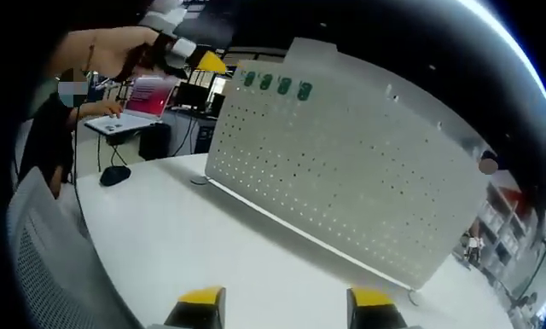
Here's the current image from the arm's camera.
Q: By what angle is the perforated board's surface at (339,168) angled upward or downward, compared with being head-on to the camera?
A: Downward by 5°.
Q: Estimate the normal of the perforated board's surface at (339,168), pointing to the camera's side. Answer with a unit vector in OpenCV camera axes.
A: [-0.43, 0.08, -0.90]
